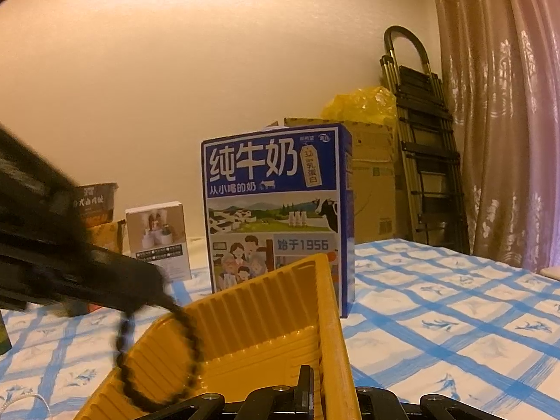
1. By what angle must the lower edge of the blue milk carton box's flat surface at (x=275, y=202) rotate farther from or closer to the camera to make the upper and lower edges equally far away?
turn it closer to the camera by 2 degrees
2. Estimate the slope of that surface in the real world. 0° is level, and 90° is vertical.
89 degrees
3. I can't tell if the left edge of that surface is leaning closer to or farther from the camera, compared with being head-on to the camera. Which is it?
farther
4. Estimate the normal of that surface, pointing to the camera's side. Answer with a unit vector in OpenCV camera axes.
(-0.35, 0.06, -0.93)
